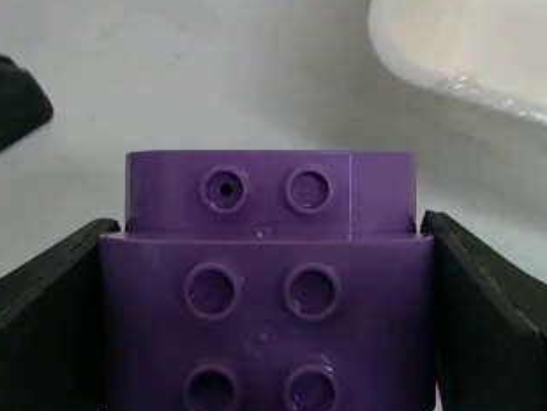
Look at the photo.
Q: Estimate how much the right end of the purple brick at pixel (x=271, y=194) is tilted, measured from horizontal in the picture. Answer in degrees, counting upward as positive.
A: 2
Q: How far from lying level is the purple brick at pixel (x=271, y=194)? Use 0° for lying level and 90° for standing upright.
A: 12 degrees
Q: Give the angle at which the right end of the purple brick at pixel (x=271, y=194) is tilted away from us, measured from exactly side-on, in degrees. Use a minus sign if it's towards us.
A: 0
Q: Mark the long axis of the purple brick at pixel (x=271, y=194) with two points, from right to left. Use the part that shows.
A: (x=415, y=189) and (x=125, y=200)
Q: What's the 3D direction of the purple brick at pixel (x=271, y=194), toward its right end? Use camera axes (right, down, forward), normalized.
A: (1.00, -0.04, 0.00)
